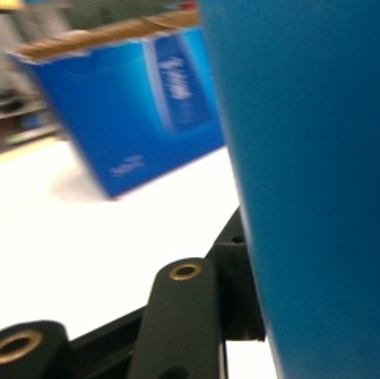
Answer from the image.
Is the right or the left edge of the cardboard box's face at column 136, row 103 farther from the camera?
Right.
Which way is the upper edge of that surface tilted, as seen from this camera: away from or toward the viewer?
Toward.
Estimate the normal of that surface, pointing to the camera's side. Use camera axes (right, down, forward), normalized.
(0.40, 0.42, -0.81)
